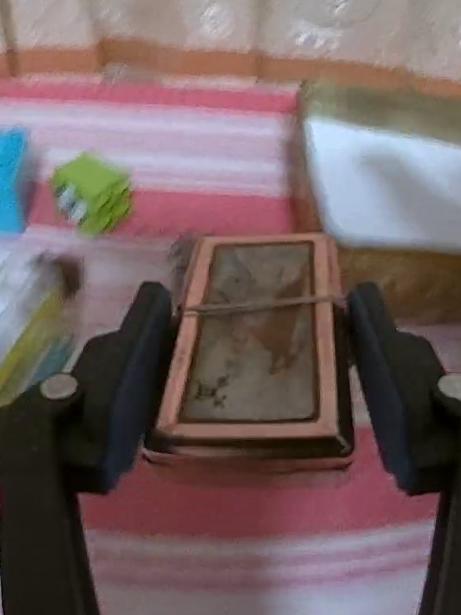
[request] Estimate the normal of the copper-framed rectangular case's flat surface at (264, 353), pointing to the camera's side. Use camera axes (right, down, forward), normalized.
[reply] (-0.13, -0.71, -0.69)
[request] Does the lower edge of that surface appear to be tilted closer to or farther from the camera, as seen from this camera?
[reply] Closer.
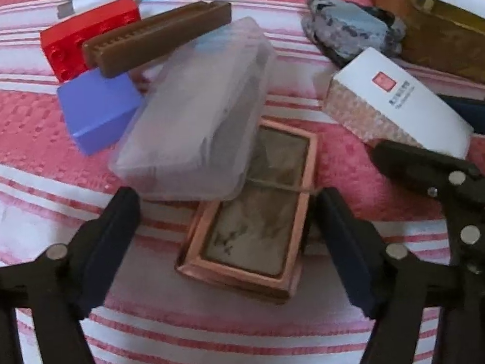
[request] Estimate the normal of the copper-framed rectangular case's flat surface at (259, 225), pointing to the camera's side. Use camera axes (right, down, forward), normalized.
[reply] (0.04, -0.48, -0.88)
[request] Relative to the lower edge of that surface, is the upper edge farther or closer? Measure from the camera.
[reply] Farther.
